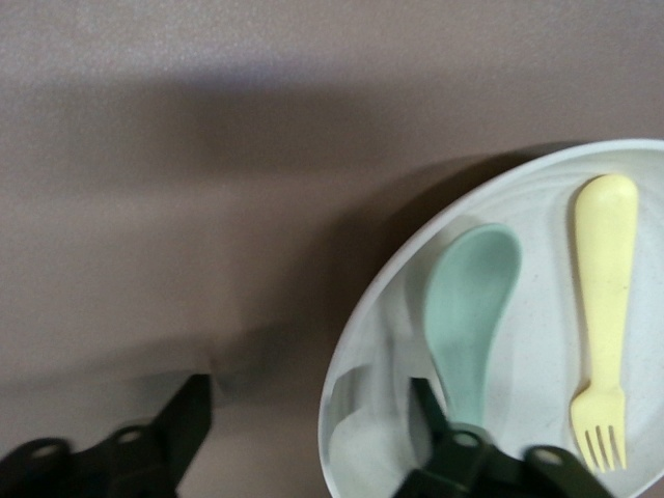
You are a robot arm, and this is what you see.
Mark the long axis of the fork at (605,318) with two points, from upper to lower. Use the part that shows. (608,174) and (603,474)
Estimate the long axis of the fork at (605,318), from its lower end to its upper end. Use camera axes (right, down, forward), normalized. [-0.27, -0.87, -0.41]
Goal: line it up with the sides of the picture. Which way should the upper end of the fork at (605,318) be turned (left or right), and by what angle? Turn it left by 1°
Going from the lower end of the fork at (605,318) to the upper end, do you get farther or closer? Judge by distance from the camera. Closer
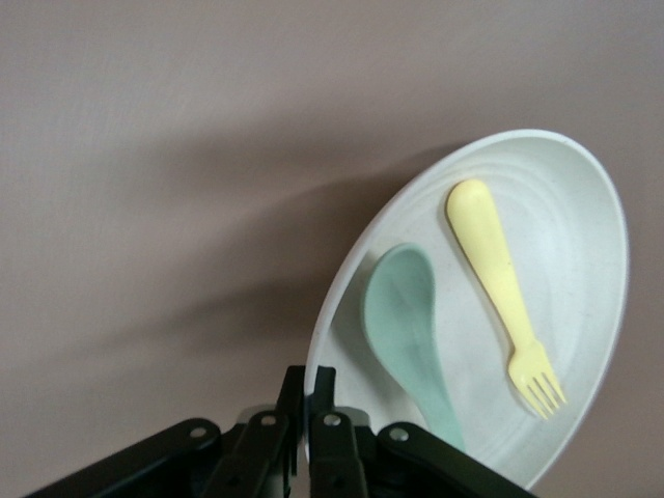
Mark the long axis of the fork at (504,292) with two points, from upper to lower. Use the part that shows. (462,181) and (551,417)
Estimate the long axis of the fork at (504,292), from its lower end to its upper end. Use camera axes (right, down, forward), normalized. [-0.46, -0.81, -0.36]
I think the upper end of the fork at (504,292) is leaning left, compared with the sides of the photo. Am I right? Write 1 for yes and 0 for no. 1
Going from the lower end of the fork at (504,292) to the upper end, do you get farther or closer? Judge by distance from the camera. Closer
